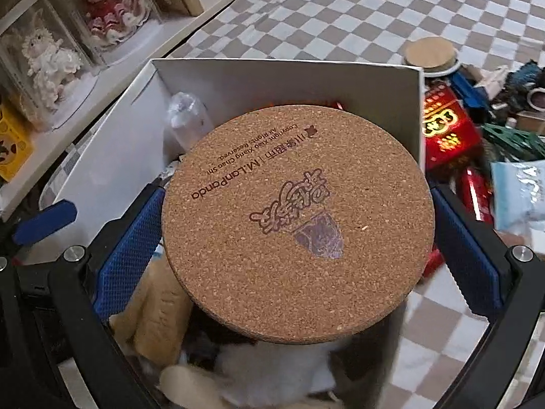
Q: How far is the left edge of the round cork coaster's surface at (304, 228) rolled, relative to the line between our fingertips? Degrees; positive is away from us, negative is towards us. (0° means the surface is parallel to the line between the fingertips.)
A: 4
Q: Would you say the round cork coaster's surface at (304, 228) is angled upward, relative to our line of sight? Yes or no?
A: yes
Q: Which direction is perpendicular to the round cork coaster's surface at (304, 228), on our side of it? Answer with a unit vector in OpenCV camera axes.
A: (-0.12, -0.46, -0.88)
